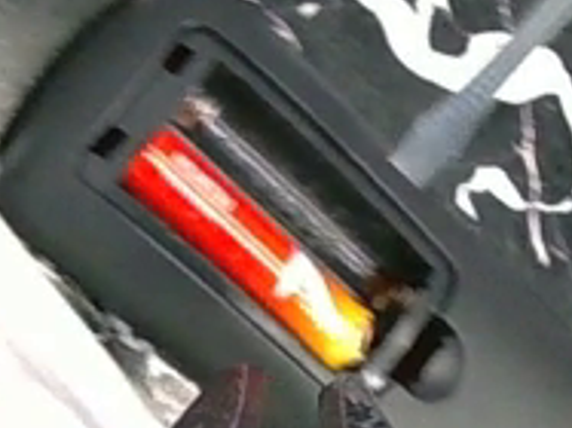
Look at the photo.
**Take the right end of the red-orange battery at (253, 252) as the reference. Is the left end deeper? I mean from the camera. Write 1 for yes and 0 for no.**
0

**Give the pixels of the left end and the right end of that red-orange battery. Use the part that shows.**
(140, 150) and (365, 354)

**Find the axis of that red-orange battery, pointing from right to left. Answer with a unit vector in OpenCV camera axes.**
(-0.69, -0.64, -0.34)

